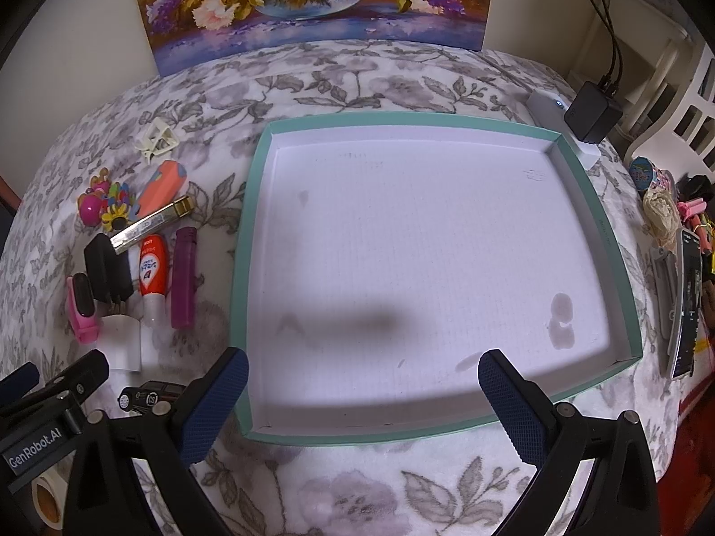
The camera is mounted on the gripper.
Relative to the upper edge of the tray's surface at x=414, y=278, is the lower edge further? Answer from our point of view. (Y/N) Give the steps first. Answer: Normal (right, down, forward): (-0.02, -0.37, -0.93)
Result: N
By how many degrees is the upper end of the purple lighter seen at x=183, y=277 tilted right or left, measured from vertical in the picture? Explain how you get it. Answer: Ends: upper x=187, y=226; lower x=183, y=328
Result: Right by 2°
